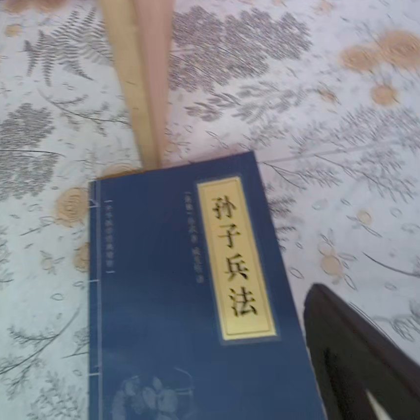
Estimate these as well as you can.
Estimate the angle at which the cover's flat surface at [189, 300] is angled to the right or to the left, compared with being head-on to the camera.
5° to the left
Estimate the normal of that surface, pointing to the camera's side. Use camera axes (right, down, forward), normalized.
(-0.03, -0.27, -0.96)
